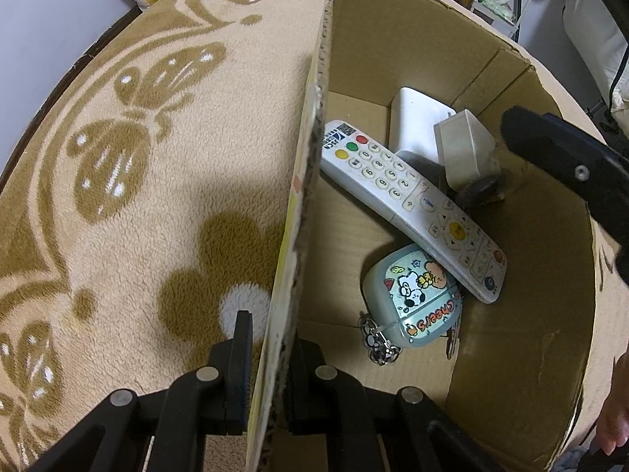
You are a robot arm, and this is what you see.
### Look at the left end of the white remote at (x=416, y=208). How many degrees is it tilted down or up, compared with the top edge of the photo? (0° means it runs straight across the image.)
40 deg up

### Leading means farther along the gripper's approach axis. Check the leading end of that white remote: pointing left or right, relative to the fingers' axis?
left

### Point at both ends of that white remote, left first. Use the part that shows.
(x=318, y=137) and (x=503, y=290)

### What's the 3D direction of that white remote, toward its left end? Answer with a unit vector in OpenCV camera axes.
[-0.76, -0.62, 0.19]

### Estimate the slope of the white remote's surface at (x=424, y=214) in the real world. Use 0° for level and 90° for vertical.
15 deg

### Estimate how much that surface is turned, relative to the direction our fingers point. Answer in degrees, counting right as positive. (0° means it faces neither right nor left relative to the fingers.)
0

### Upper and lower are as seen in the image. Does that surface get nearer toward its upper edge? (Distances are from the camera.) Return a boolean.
false

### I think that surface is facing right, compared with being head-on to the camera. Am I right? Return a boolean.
true

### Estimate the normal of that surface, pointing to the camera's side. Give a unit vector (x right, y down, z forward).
[0.18, -0.48, -0.86]

